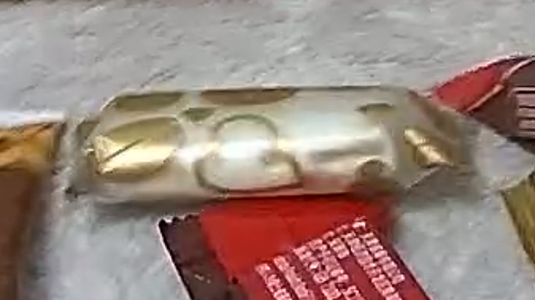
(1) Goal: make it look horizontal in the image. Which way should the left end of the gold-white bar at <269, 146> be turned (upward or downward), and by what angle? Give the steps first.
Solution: Ends: left <65, 152>; right <474, 138>
Result: turn it upward by 2 degrees
